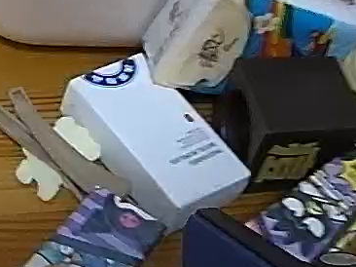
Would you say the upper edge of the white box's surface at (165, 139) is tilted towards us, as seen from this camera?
no
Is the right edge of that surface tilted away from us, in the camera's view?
yes
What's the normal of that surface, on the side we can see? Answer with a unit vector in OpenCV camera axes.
x=0.25, y=-0.67, z=-0.70
